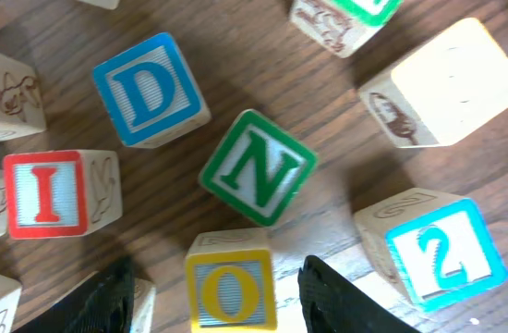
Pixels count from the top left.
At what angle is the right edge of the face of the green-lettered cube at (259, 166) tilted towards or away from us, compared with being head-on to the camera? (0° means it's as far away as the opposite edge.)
Away by 4°.
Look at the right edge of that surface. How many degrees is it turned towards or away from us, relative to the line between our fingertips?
Towards by 4°.
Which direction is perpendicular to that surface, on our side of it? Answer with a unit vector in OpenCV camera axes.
[0.06, 0.03, -1.00]
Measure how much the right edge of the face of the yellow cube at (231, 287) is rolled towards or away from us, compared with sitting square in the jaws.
Towards by 6°.
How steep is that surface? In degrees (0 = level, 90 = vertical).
1°.
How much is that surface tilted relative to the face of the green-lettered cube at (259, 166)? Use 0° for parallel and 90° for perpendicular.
2°.
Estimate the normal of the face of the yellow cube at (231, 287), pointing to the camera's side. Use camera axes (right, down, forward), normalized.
[0.03, 0.02, -1.00]
